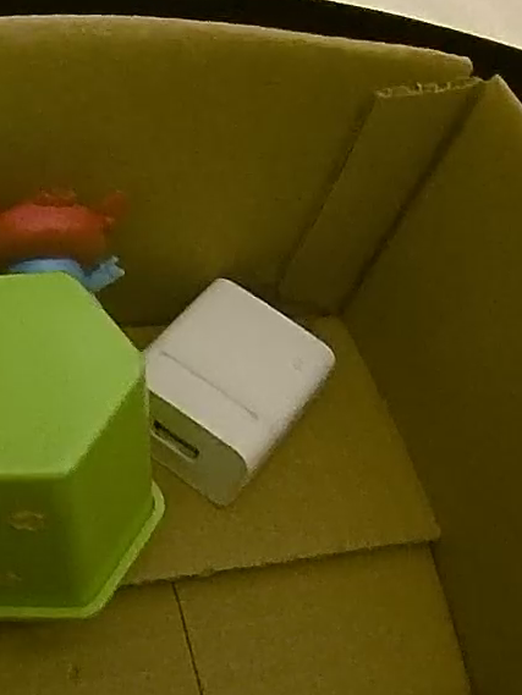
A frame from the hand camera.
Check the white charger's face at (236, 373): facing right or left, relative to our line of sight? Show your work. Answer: Normal (right, down, forward): (0.36, -0.57, -0.74)
Result: Right
